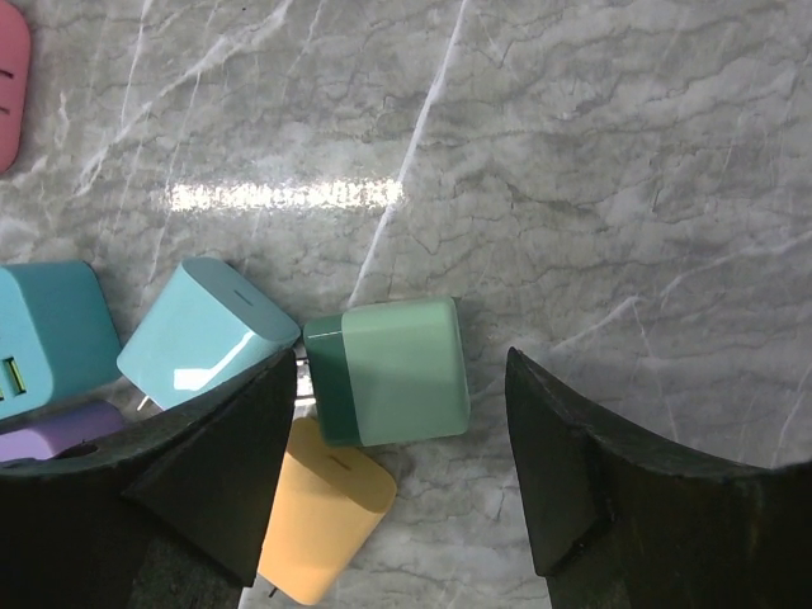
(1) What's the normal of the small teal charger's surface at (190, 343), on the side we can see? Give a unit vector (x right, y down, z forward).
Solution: [-0.19, 0.13, -0.97]
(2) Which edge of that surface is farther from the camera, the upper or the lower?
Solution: Lower
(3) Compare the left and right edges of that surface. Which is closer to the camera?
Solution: Right
